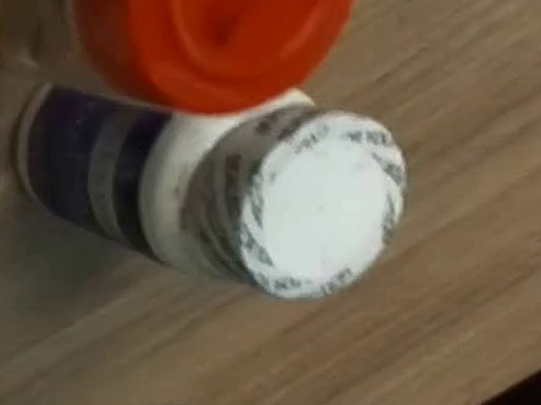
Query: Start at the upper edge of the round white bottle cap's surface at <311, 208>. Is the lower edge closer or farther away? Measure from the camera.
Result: Farther away.
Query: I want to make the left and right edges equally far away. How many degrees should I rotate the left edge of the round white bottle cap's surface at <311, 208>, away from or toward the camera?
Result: Turn it away from the camera by 44 deg.
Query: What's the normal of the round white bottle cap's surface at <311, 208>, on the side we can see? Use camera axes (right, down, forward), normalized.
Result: x=0.65, y=0.25, z=-0.72
